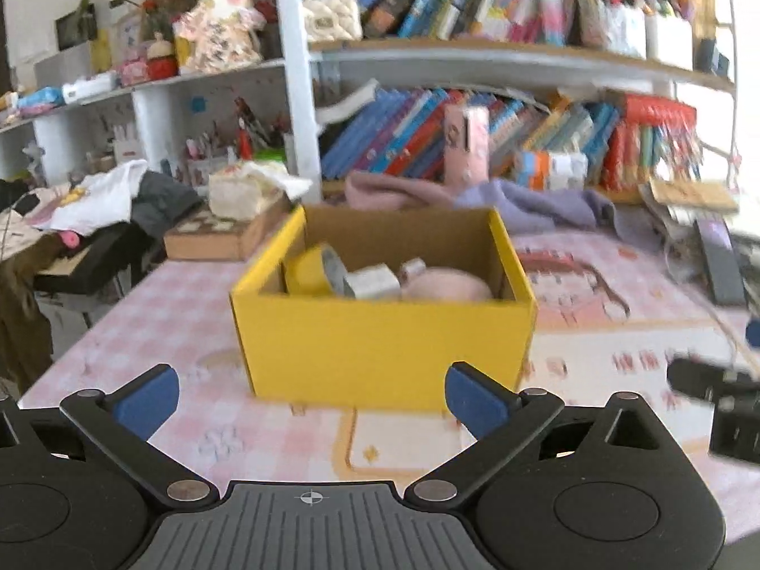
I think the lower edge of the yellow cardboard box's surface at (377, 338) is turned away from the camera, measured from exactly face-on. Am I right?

yep

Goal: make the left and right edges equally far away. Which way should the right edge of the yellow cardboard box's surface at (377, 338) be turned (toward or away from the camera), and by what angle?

turn it 8° away from the camera

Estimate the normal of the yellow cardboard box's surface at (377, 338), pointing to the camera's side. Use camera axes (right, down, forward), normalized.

x=-0.10, y=0.50, z=-0.86

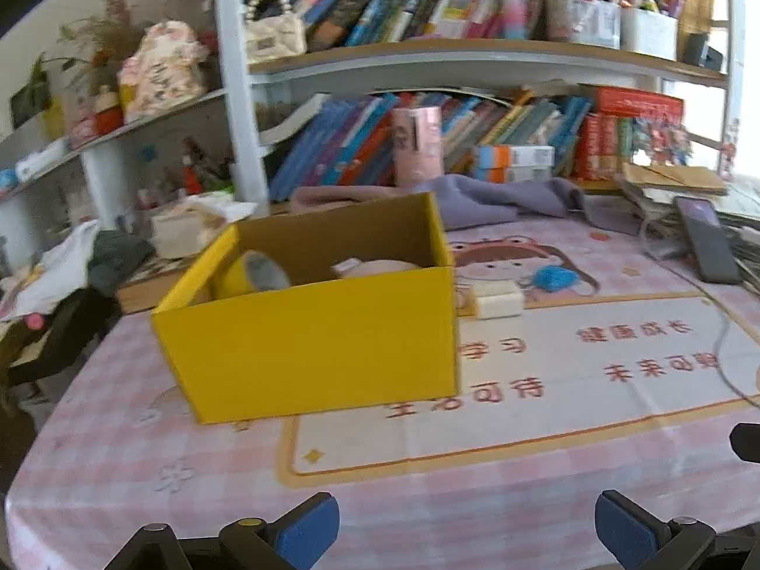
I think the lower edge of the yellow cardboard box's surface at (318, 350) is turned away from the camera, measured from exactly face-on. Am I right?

yep

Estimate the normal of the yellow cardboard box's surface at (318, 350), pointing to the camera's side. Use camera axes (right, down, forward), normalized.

x=-0.02, y=0.45, z=-0.89

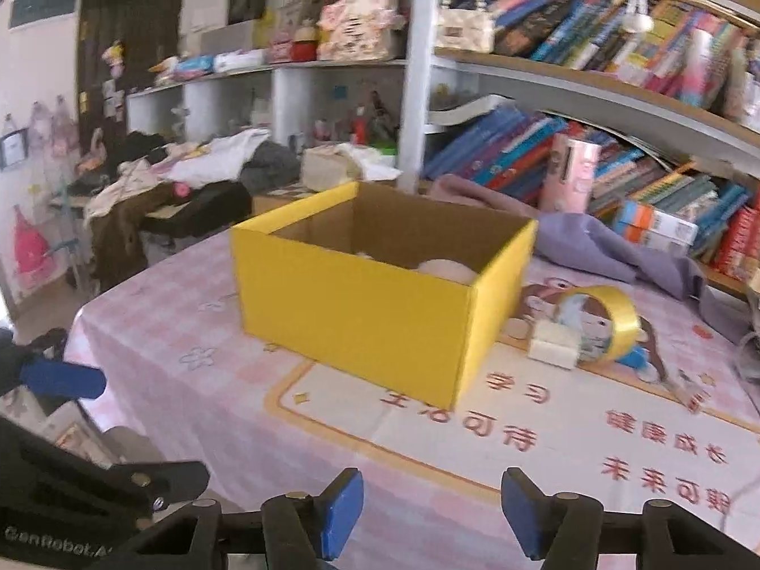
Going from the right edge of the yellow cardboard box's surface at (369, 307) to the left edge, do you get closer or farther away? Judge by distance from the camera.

farther away

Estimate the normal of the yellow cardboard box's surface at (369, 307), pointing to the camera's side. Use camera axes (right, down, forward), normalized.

x=-0.49, y=0.39, z=-0.78

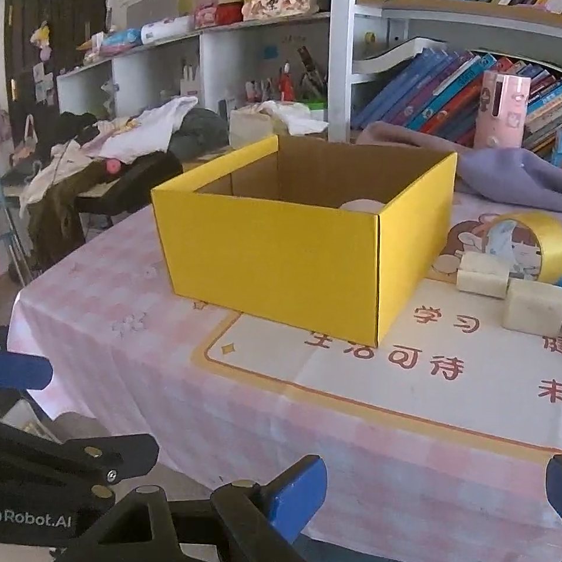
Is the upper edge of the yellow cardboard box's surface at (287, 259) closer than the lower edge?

yep

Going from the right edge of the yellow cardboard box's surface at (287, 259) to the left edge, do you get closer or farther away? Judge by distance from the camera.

farther away

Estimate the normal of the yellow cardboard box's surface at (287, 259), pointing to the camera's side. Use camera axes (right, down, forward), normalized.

x=-0.53, y=0.49, z=-0.69

